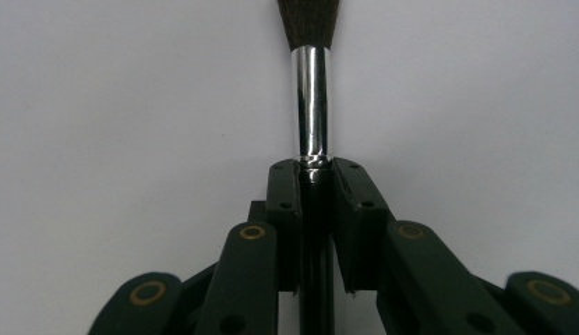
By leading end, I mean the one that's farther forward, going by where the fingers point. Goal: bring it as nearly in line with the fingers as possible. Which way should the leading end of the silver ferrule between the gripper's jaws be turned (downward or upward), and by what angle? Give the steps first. Ends: upper [308, 46]; lower [315, 162]
Axis, lower to upper (right, down, forward): x=-0.05, y=-1.00, z=0.02
Fingers: x=-0.02, y=-0.30, z=0.95
Result: Turn it down by 71 degrees
